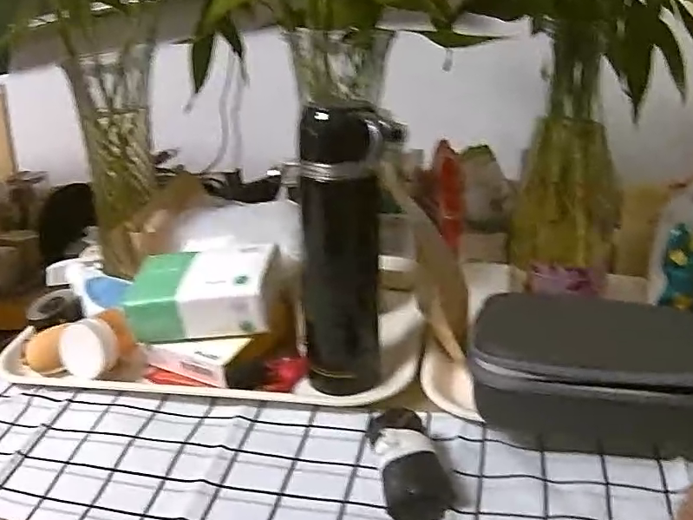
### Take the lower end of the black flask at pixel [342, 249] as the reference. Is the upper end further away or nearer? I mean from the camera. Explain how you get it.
Ends: upper [343, 104]; lower [342, 395]
Axis, lower to upper (right, down, forward): (0.00, -0.92, -0.40)
Result: nearer

